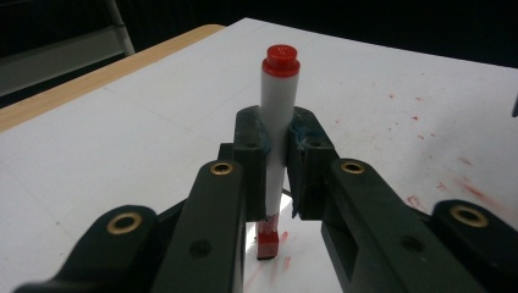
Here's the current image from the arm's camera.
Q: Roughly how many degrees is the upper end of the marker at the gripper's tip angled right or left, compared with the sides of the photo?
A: 4° right
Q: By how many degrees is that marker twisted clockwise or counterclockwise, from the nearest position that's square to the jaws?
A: 2° clockwise
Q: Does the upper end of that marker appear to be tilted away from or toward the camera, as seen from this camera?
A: Toward the camera
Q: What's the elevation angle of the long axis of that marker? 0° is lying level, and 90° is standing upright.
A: 78°
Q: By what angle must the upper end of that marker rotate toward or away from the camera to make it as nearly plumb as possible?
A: Turn it 12° toward the camera
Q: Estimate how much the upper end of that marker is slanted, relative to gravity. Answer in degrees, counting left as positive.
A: -4
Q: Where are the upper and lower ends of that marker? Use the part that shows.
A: (283, 45) and (268, 260)
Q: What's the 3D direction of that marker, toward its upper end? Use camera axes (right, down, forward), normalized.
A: (0.03, -0.86, -0.51)
